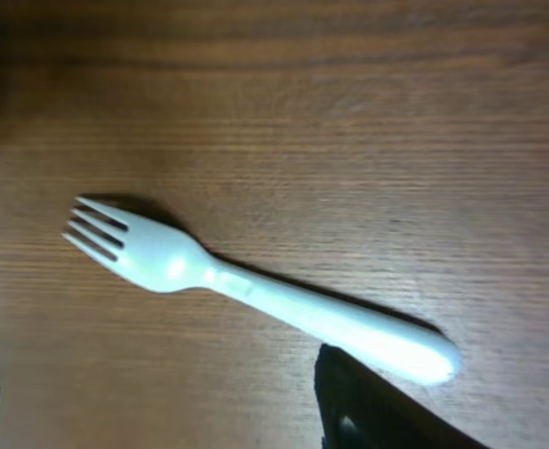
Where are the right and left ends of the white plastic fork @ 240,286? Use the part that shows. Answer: 458,370 and 68,219
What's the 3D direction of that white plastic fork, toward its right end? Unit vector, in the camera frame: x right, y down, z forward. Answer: (0.88, 0.36, 0.31)
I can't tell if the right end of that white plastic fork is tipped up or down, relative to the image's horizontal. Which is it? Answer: down
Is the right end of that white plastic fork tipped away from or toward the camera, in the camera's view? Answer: away
